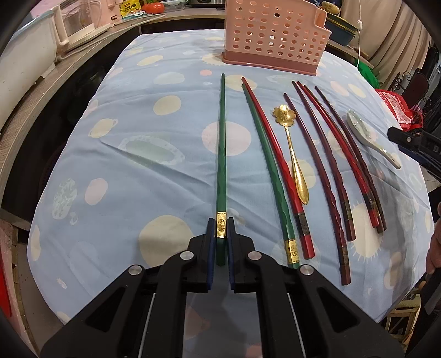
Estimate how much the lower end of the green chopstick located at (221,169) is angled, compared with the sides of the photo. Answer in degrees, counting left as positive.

1

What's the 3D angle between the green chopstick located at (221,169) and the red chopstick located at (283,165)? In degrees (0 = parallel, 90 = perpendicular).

11°

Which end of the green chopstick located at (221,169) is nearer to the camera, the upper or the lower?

lower

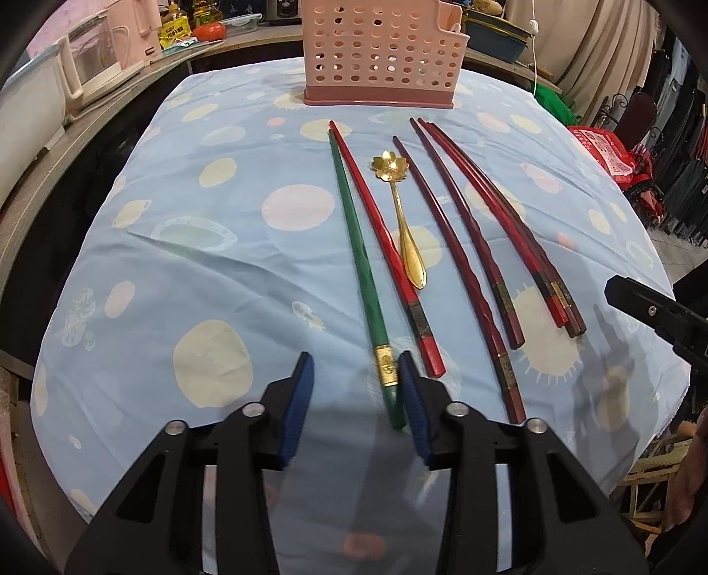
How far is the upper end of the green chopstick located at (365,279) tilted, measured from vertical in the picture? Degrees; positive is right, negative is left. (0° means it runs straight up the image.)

-13

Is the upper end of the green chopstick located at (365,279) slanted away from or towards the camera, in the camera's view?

away

